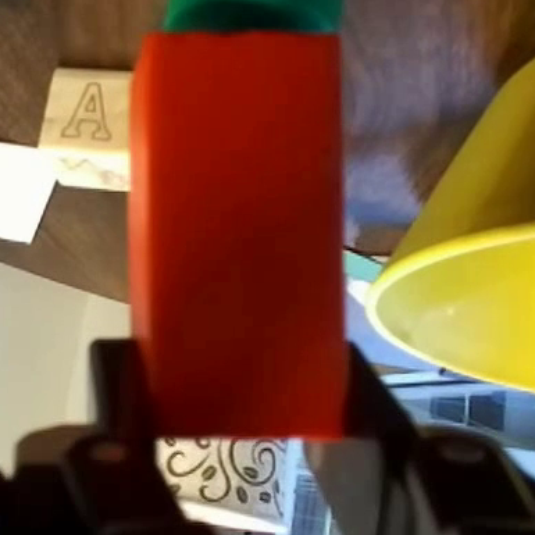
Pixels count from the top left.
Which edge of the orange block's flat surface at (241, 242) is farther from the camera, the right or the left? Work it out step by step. Normal (right, down, forward): (0.19, -0.10, -0.98)
Result: The right edge.
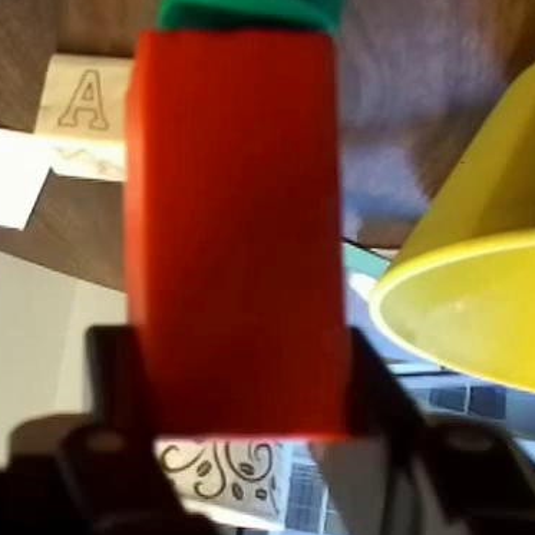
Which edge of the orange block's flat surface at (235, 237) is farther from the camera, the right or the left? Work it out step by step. Normal (right, down, forward): (0.27, -0.19, -0.94)
Result: The right edge.
